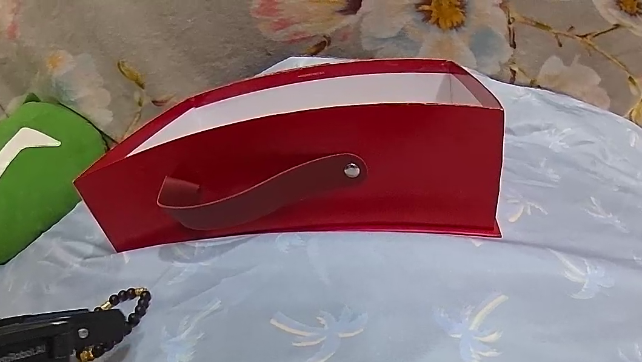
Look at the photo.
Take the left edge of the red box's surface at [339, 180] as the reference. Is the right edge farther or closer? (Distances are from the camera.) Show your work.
Normal (right, down, forward): (-0.17, 0.44, -0.88)
Result: Closer
